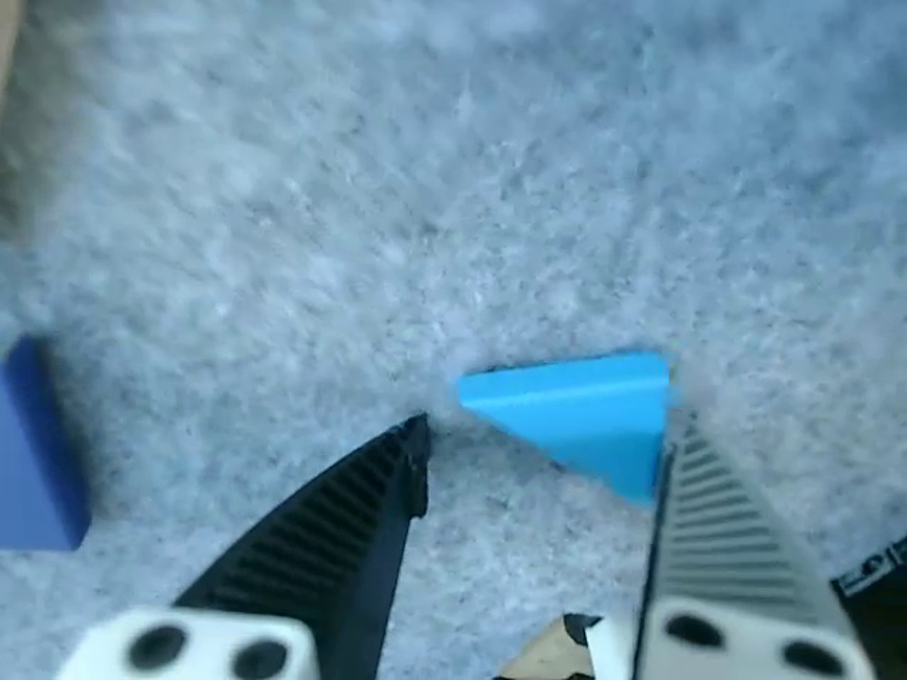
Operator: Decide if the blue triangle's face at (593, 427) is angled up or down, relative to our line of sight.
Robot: Down.
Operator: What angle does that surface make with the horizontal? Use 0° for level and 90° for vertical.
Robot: 4°.
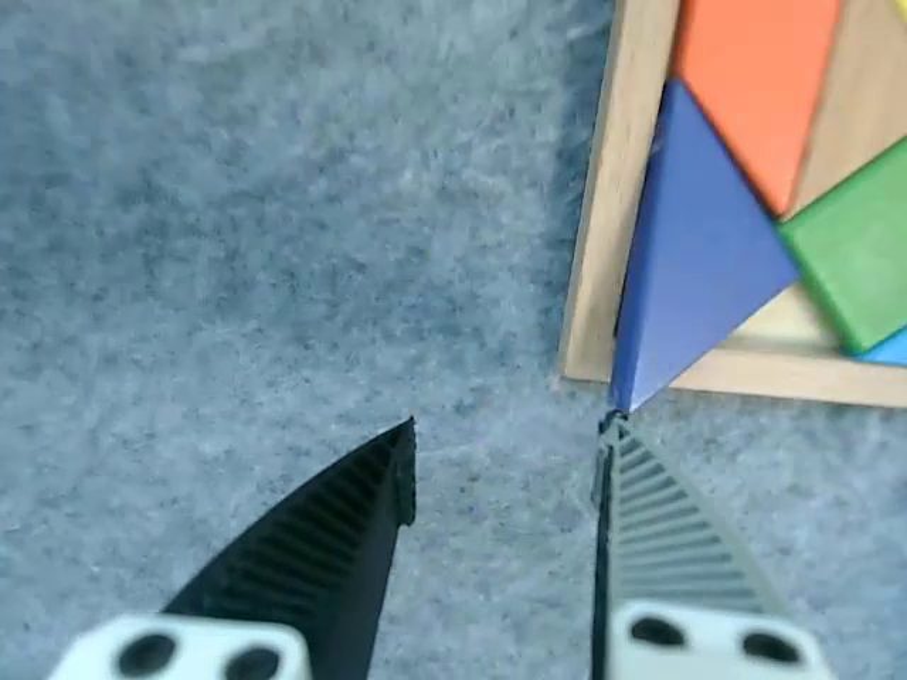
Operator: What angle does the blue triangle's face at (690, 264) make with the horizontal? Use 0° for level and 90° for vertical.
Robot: 16°.
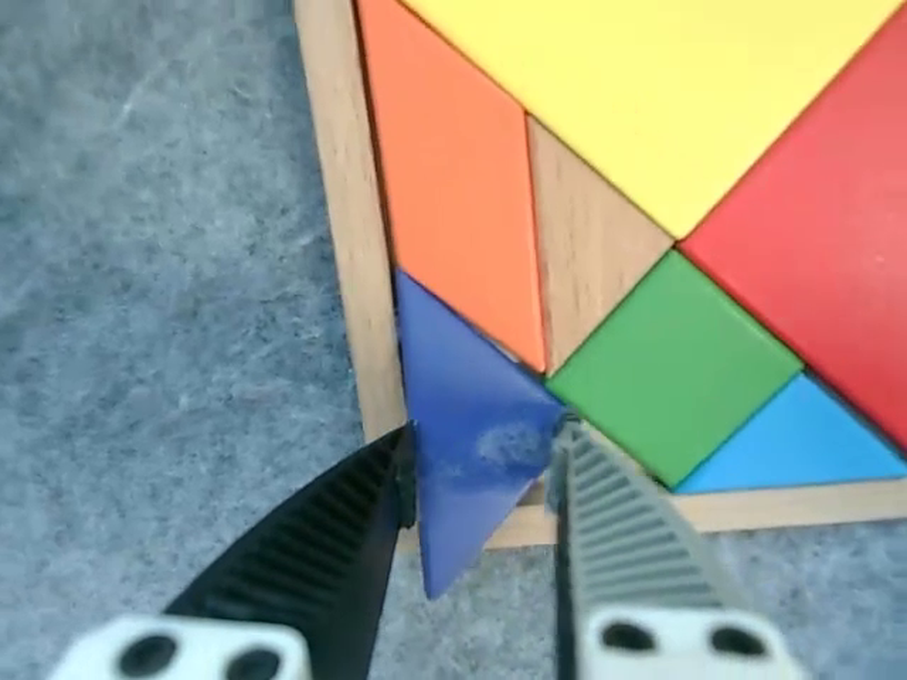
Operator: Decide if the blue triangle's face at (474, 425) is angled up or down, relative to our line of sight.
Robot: Down.
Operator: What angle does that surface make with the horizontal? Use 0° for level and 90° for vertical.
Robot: 8°.
